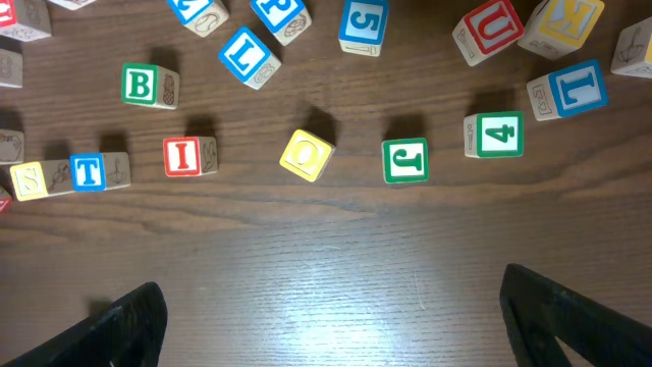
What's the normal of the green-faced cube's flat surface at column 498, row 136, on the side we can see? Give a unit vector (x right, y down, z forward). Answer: (-0.14, 0.12, -0.98)
